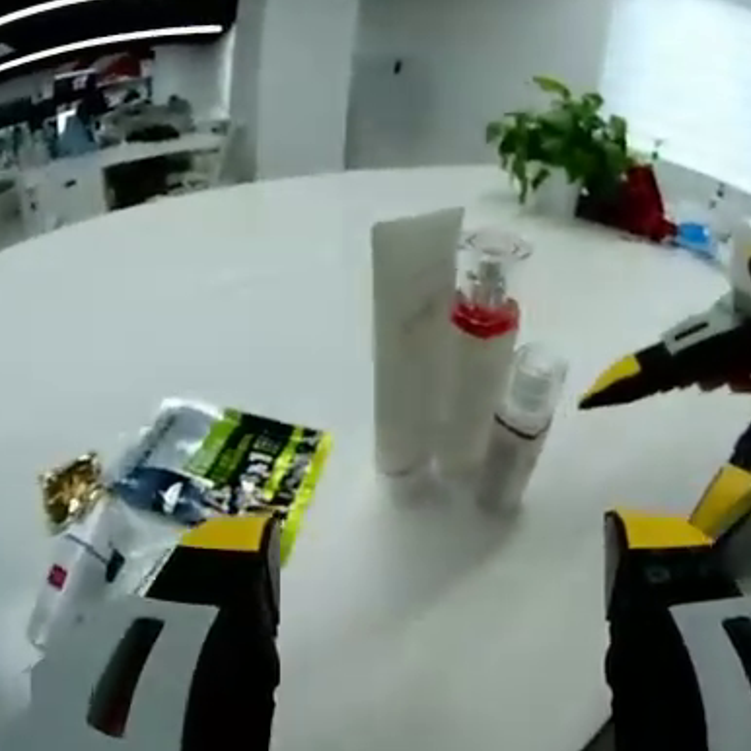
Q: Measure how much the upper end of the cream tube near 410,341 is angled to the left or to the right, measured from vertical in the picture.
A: right by 4°
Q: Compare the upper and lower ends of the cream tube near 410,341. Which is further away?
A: lower
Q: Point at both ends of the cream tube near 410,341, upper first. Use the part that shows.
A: 420,205 and 403,478
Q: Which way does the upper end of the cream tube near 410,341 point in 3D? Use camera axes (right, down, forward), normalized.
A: [0.01, -0.82, -0.58]
